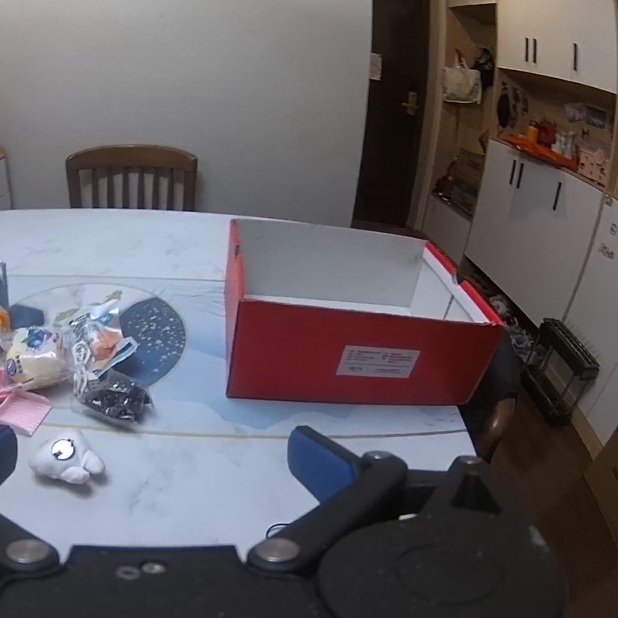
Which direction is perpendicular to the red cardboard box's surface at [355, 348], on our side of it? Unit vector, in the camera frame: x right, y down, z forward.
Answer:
[0.16, 0.55, -0.82]
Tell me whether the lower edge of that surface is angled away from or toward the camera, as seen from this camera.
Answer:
away
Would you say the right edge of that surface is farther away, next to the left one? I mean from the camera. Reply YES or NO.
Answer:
YES
